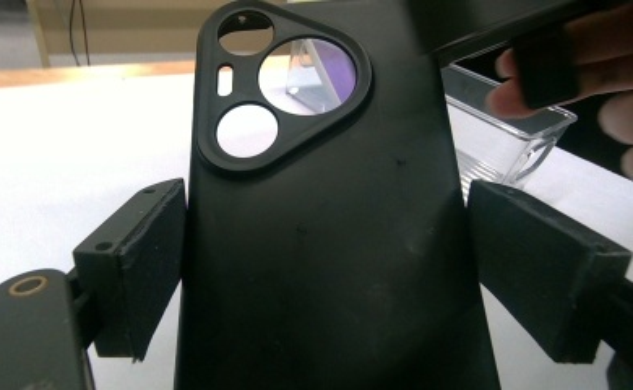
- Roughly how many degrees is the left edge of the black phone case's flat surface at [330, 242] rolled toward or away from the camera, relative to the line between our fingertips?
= Away by 3 degrees
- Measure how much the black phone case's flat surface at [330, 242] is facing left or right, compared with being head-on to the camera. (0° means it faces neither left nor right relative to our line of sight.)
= Right by 4 degrees
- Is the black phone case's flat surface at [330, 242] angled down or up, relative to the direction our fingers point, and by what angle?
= Up by 33 degrees
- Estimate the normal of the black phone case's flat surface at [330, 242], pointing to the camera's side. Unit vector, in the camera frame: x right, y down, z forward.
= [0.03, -0.26, -0.97]
